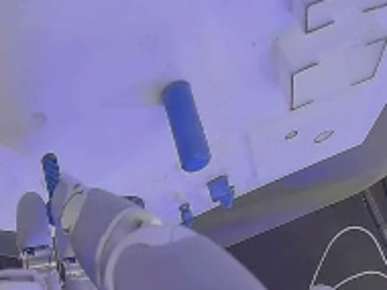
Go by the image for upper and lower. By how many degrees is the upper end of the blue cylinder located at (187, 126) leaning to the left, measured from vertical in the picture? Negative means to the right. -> 19
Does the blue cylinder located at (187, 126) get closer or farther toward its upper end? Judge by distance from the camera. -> farther
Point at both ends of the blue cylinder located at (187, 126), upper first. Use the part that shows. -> (172, 83) and (201, 169)
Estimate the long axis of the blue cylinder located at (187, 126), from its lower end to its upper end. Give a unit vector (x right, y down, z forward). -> (-0.34, -0.84, 0.42)
